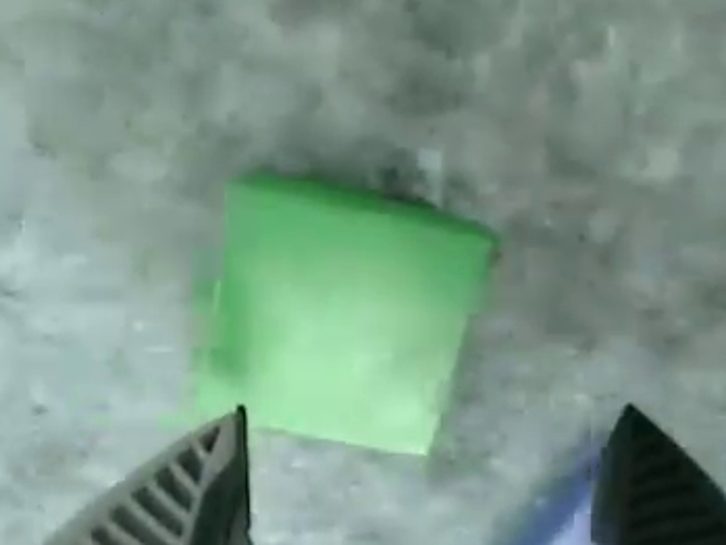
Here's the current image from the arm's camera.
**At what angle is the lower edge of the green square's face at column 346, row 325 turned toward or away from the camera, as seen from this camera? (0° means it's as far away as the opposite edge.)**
23 degrees away

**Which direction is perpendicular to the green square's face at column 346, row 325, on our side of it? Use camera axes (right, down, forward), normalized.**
[-0.01, 0.34, -0.94]

